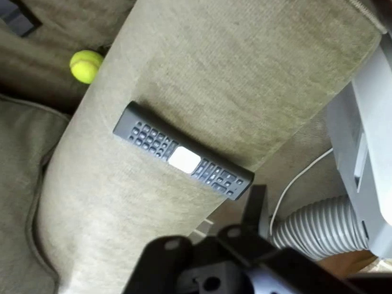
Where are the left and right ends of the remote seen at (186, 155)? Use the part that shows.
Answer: (119, 116) and (246, 191)
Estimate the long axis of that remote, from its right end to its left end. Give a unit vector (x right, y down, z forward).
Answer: (-0.84, -0.53, -0.08)
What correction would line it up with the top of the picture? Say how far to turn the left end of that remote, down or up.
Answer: turn it down by 31 degrees
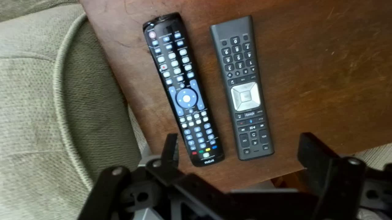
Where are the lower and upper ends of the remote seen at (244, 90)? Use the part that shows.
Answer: (256, 158) and (232, 20)
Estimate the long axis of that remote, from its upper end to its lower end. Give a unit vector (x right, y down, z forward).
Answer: (0.23, 0.93, 0.29)
